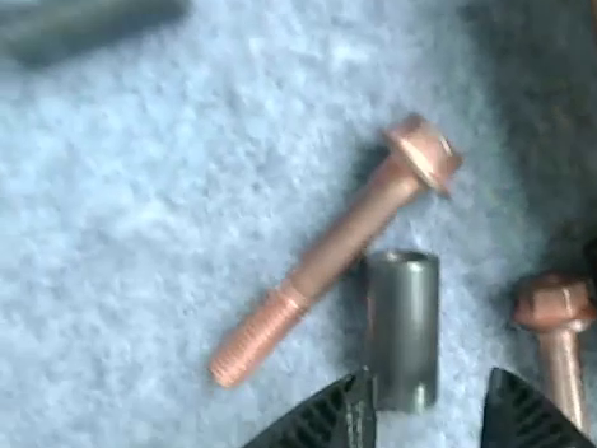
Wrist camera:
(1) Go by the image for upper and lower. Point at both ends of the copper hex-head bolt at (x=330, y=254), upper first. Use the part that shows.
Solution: (x=441, y=133) and (x=214, y=380)
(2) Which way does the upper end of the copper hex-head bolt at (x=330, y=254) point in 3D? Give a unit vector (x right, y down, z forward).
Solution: (0.63, -0.72, -0.27)
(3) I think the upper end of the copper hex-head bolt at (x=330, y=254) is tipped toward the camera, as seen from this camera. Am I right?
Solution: yes
